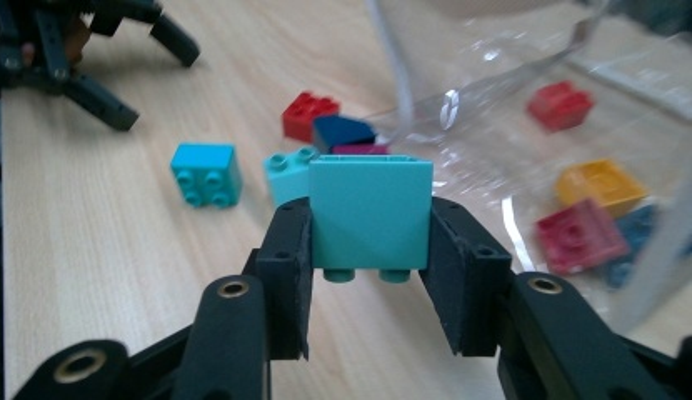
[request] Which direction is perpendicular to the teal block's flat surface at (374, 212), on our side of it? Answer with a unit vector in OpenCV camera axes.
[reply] (-0.01, 0.17, -0.98)
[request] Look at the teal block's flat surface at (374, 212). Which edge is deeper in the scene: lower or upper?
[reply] Lower.
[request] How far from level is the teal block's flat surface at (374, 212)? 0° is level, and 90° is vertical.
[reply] 52 degrees.
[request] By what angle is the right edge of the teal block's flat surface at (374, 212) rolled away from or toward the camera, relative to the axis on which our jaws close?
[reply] 2 degrees toward.
